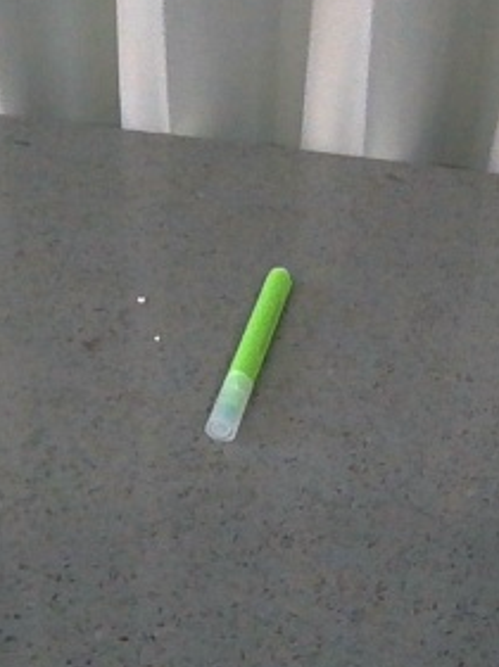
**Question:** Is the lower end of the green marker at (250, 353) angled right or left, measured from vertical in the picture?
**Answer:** Left

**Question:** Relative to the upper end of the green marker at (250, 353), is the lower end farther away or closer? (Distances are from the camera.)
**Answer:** Closer

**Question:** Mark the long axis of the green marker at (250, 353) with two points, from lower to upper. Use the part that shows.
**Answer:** (215, 439) and (285, 269)

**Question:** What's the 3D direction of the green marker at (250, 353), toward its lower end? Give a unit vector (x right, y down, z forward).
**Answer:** x=-0.27, y=0.63, z=-0.73

